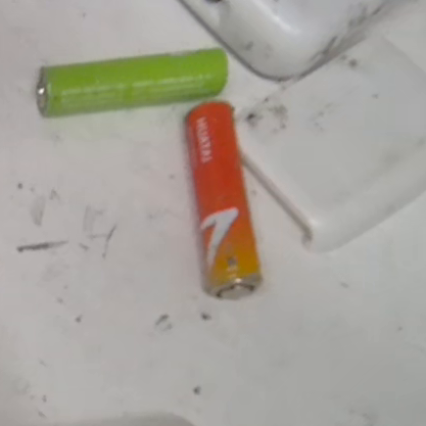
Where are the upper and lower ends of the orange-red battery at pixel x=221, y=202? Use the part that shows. x=209, y=102 and x=233, y=298
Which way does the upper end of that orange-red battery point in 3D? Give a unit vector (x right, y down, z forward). x=-0.15, y=-0.89, z=0.43
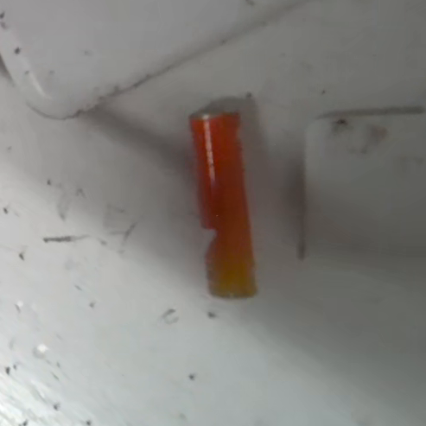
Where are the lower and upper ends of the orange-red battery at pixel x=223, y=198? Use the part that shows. x=234, y=297 and x=212, y=102
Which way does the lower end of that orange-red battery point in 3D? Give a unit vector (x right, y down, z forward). x=0.09, y=0.98, z=0.16
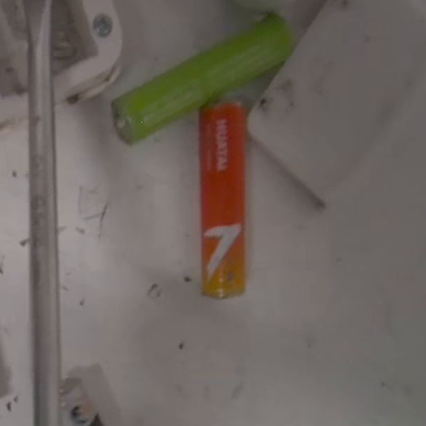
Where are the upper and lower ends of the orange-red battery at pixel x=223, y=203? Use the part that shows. x=224, y=101 and x=221, y=297
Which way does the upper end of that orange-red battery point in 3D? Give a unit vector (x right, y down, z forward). x=-0.02, y=-1.00, z=0.01
